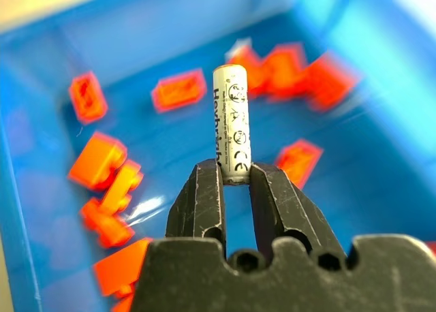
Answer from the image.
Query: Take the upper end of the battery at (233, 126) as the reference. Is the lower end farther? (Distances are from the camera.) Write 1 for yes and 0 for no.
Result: 0
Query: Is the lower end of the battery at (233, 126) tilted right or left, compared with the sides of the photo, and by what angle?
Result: right by 3°
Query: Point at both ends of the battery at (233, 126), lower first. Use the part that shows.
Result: (235, 184) and (230, 64)
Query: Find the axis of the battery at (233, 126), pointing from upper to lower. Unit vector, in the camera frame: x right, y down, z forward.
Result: [0.04, 0.98, -0.19]
